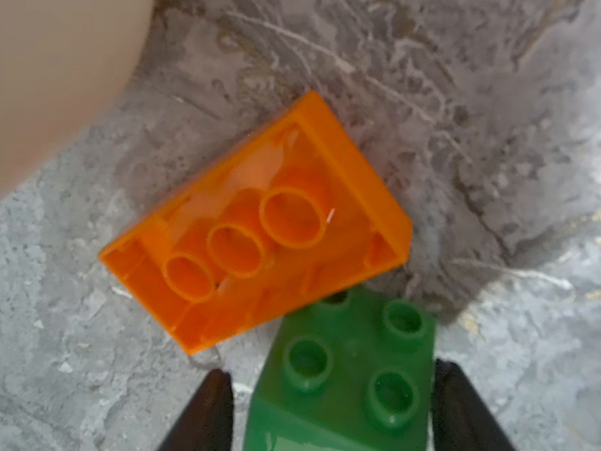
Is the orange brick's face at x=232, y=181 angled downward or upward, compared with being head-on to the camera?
Downward

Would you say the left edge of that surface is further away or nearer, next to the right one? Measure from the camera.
Further away

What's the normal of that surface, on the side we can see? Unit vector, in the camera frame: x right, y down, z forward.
(-0.35, 0.59, -0.73)

